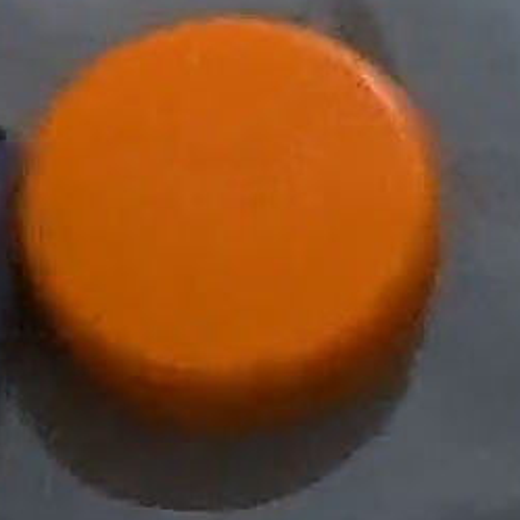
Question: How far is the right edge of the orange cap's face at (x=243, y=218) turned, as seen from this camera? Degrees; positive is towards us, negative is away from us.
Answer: 2

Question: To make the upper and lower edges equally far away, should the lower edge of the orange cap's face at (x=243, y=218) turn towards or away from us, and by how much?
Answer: turn it 25 degrees away from us

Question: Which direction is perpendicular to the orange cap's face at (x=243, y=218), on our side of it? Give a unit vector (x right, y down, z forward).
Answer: (-0.03, -0.39, -0.92)

